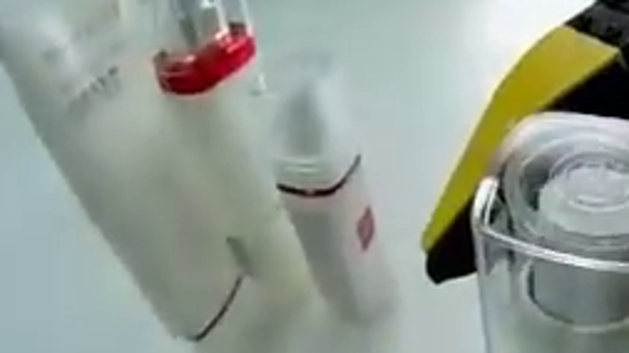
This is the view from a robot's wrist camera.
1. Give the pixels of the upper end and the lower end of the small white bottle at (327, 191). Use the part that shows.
(296, 60) and (367, 319)
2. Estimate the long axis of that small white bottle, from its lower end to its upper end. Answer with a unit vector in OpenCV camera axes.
[-0.24, -0.82, -0.52]
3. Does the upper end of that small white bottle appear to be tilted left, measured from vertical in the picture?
Yes.
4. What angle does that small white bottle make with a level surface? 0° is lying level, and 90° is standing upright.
85°.
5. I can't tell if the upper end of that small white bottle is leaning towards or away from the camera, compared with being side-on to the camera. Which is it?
Towards the camera.
